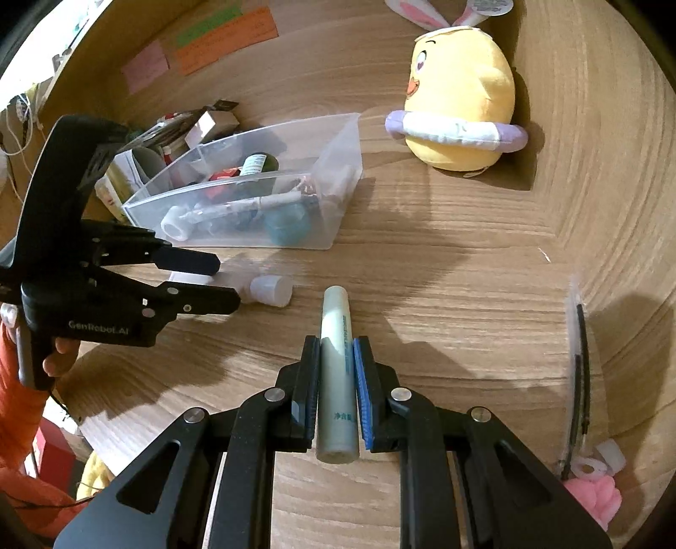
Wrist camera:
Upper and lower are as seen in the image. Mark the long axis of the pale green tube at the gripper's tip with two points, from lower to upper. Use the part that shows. [339, 463] and [336, 286]
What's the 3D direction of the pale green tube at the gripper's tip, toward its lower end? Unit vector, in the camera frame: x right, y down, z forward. [0.01, 0.50, -0.87]
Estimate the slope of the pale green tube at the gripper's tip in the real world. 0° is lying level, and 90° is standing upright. 16 deg
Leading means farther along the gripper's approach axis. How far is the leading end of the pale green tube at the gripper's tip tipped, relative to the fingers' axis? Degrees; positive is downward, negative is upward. -16
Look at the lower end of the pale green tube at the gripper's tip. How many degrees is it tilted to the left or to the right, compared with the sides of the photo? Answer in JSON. {"direction": "right", "degrees": 1}
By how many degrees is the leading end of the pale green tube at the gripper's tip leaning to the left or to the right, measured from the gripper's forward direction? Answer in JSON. {"direction": "none", "degrees": 0}
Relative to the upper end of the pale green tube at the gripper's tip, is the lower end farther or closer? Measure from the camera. closer
